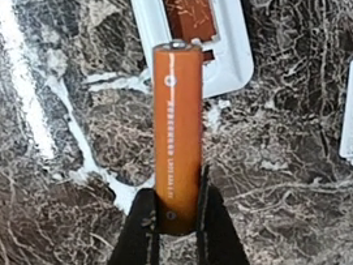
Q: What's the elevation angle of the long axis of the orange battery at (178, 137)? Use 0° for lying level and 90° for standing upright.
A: 6°.
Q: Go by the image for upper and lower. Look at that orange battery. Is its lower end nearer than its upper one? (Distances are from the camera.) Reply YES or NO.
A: NO
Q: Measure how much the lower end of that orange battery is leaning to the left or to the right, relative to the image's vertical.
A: 0°.
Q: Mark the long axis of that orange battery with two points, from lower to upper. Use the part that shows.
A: (178, 234) and (177, 41)
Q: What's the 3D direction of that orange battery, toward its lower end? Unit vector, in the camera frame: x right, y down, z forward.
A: (0.01, 0.94, 0.33)
